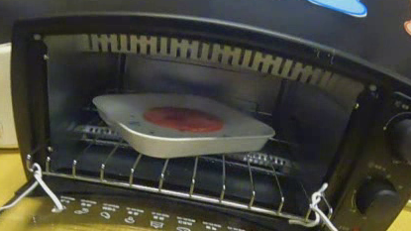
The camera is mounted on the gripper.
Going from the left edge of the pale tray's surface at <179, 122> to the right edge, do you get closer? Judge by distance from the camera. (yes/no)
no

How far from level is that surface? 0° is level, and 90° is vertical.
9 degrees

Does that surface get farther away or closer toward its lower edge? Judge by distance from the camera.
closer

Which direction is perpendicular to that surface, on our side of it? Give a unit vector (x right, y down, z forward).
[0.19, -0.91, -0.38]

